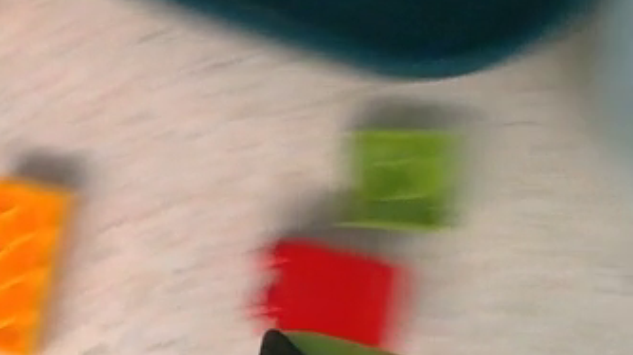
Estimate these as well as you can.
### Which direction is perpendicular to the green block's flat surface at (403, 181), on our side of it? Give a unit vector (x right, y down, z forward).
x=-0.01, y=-0.05, z=-1.00

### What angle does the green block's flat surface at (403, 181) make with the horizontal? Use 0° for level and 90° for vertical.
3 degrees

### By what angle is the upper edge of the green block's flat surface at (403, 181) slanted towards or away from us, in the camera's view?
3 degrees away

